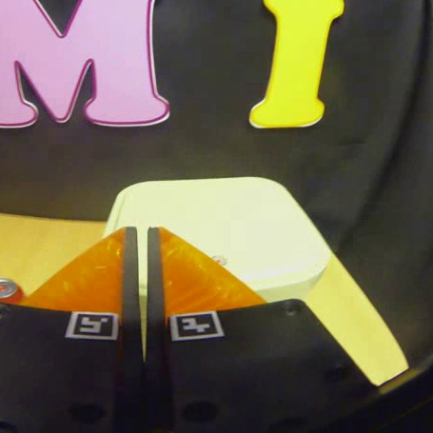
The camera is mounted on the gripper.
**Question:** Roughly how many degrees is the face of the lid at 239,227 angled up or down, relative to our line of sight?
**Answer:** 52 degrees up

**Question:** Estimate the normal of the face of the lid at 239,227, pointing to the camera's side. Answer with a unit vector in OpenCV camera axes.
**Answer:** (0.05, -0.81, -0.58)

